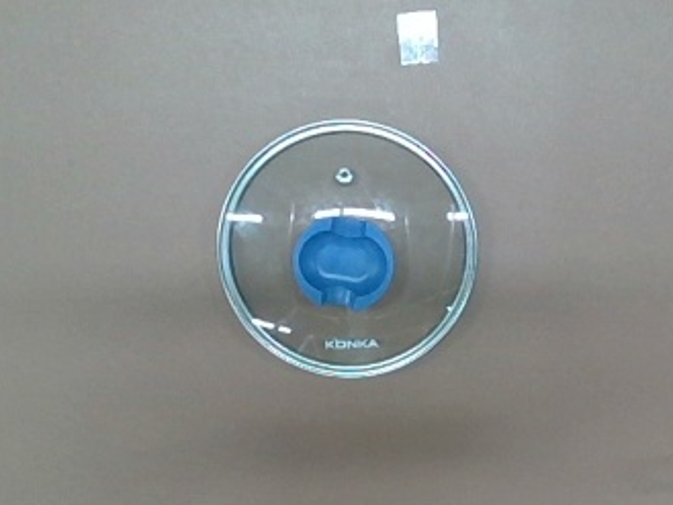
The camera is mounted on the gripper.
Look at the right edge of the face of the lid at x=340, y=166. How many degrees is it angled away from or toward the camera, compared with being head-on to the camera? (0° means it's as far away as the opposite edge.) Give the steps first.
Normal (right, down, forward): x=-0.05, y=0.13, z=-0.99
Result: toward by 3 degrees
